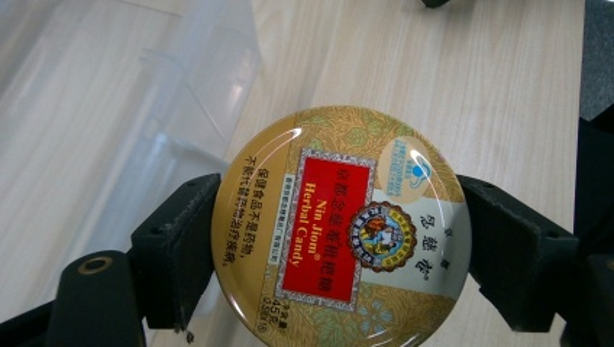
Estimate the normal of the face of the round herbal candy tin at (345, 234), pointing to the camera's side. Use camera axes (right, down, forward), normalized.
[-0.05, -0.14, -0.99]
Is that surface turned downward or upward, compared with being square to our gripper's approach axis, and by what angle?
26 deg upward
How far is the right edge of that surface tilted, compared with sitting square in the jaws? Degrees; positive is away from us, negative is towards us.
-3
